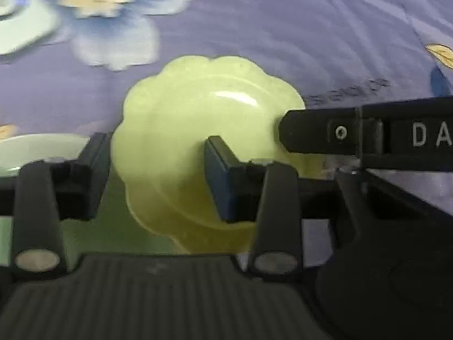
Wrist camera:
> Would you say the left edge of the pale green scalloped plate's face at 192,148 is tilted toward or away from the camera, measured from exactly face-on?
Toward the camera.
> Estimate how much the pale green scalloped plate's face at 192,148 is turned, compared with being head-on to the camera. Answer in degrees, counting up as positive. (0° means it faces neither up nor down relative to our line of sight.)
16
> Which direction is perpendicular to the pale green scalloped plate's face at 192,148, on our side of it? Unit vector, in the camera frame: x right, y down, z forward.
(0.22, -0.22, -0.95)
